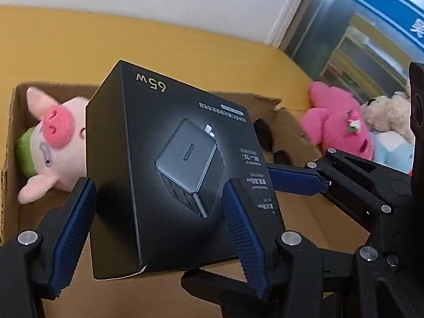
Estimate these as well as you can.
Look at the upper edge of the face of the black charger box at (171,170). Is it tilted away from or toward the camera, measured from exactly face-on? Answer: away from the camera
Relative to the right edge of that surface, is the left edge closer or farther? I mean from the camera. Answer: closer
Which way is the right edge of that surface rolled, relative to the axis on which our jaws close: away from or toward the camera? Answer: away from the camera
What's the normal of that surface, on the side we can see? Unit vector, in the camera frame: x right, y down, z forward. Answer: x=0.68, y=-0.37, z=-0.64
